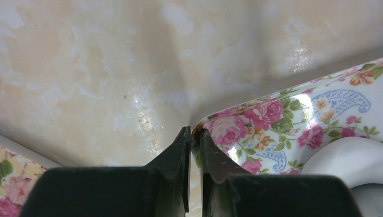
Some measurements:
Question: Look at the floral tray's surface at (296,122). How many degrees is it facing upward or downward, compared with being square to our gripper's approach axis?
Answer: 35 degrees up.

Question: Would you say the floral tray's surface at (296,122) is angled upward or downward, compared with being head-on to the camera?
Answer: Down.

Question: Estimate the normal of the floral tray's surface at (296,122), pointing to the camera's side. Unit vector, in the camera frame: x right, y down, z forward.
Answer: (-0.15, 0.26, -0.96)

